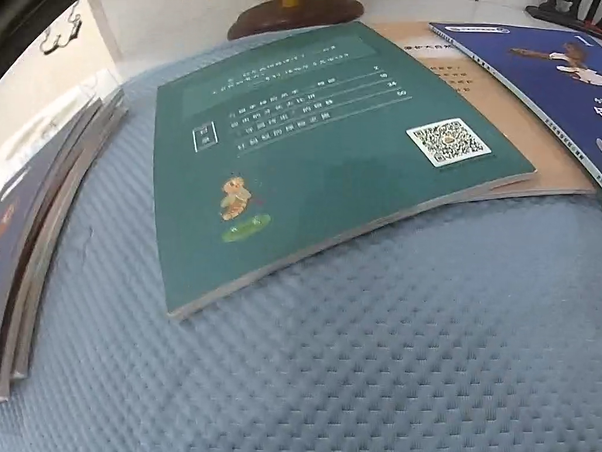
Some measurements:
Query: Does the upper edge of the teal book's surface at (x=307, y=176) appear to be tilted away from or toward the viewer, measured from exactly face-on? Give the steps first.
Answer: Normal (right, down, forward): x=-0.18, y=-0.58, z=-0.79
Result: away from the viewer
